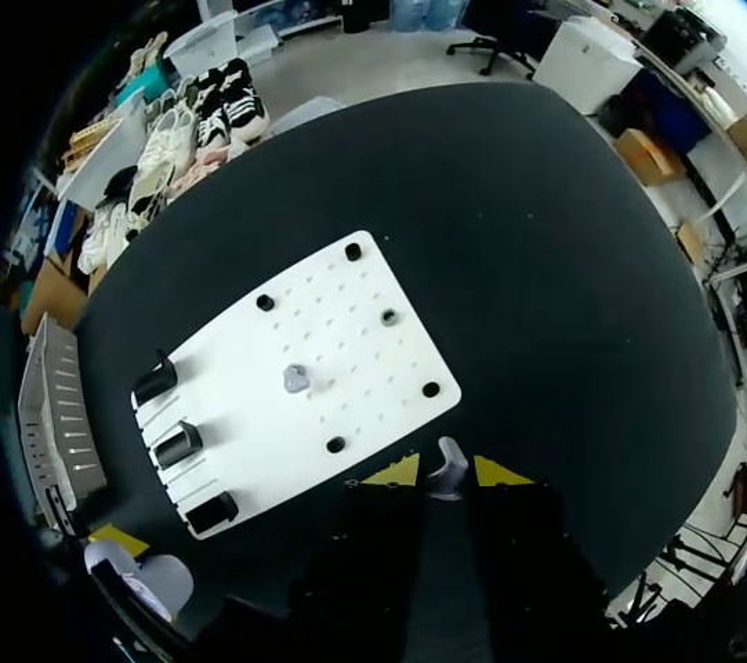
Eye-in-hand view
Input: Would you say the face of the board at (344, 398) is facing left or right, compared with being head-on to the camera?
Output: left
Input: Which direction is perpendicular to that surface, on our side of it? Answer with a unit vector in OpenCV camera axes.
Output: x=-0.07, y=-0.18, z=-0.98
